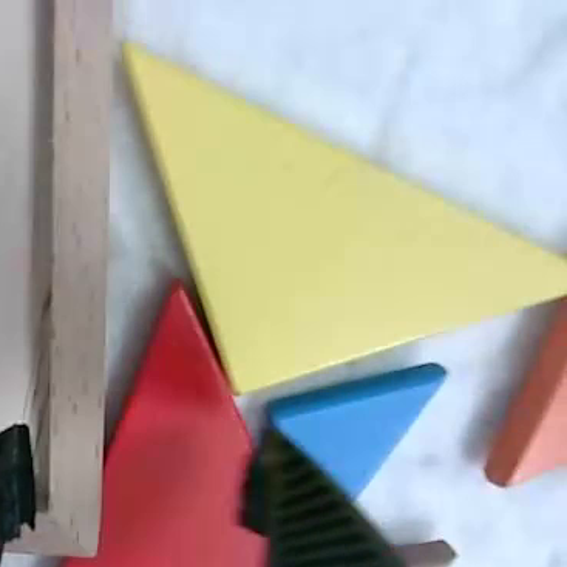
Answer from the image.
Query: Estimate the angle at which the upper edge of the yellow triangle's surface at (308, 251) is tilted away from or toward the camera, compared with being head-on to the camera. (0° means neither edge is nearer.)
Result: toward the camera by 3 degrees
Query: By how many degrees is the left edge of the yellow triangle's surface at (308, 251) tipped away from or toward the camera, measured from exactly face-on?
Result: toward the camera by 14 degrees
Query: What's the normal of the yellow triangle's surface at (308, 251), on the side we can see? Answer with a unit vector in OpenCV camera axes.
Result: x=0.21, y=0.10, z=-0.97
